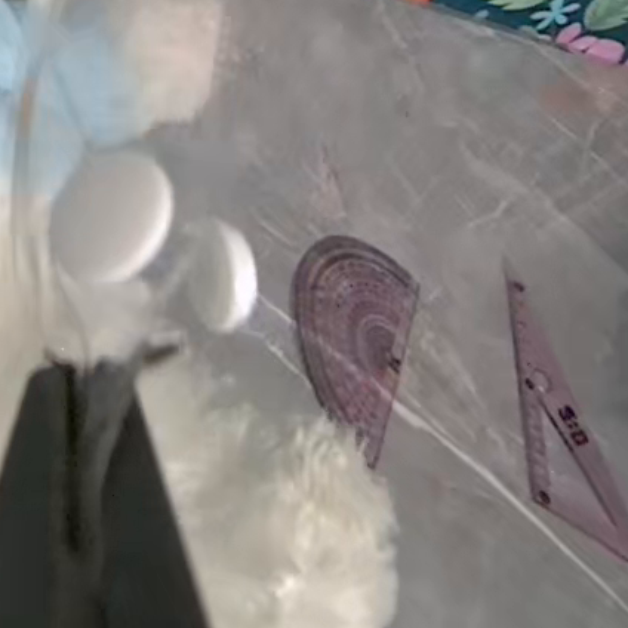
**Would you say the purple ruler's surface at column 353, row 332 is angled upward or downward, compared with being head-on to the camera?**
Up.

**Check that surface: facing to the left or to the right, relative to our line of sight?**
Right.

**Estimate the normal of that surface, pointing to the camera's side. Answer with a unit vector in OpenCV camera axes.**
[0.64, -0.42, -0.64]

